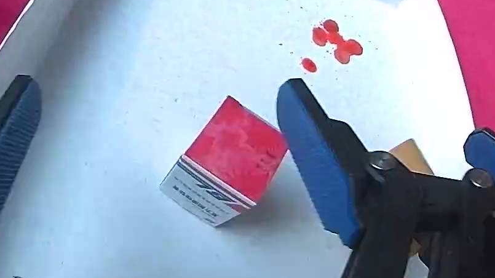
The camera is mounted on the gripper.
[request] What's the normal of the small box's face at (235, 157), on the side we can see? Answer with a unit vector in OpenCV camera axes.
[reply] x=0.40, y=-0.23, z=-0.89
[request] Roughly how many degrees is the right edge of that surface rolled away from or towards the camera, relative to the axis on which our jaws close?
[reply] Away from the camera by 10 degrees.
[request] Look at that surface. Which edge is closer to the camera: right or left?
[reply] The left edge.
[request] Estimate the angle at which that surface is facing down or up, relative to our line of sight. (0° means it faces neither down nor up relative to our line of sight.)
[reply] Up by 11 degrees.
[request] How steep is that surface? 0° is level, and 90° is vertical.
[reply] 10 degrees.
